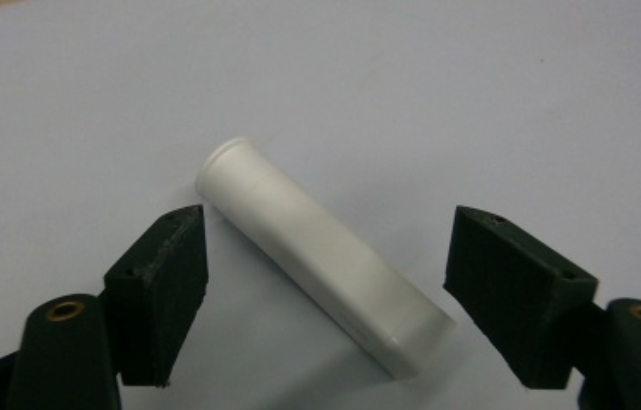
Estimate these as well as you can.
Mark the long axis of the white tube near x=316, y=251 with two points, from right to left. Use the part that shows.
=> x=430, y=358 and x=212, y=154
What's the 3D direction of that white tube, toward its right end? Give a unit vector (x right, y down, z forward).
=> x=0.72, y=0.64, z=-0.26
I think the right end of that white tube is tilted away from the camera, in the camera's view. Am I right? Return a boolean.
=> False
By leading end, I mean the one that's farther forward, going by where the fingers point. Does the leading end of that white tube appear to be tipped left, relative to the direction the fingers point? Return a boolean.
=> True
